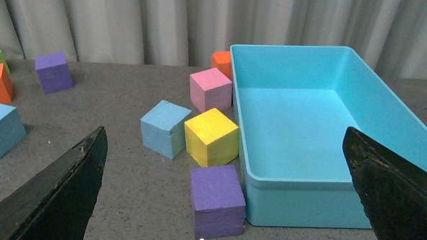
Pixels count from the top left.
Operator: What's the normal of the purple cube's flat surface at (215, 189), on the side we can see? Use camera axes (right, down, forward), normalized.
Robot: [0.03, -0.77, -0.64]
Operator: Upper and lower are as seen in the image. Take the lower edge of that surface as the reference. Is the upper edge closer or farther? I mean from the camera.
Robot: Farther.
